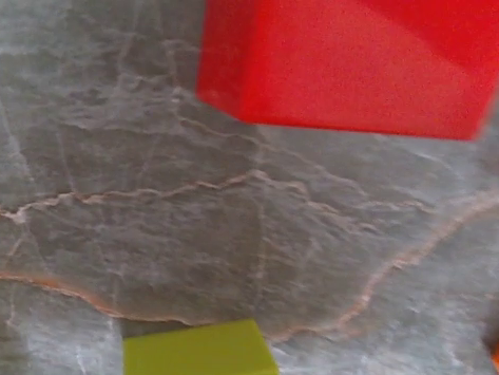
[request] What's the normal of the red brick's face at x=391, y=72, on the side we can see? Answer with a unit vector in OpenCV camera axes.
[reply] (0.28, 0.29, -0.91)
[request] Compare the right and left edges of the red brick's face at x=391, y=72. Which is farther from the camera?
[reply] right
